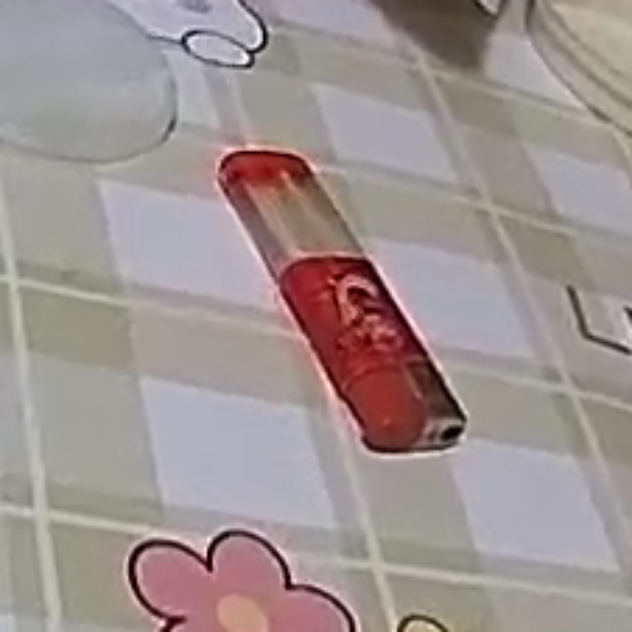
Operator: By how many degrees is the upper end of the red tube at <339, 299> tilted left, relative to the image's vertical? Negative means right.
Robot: 30
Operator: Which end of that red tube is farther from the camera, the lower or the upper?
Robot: The upper end.
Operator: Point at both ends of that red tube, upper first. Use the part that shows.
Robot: <244, 139> and <431, 460>
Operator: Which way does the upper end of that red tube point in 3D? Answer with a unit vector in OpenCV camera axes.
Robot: [-0.42, -0.74, 0.52]
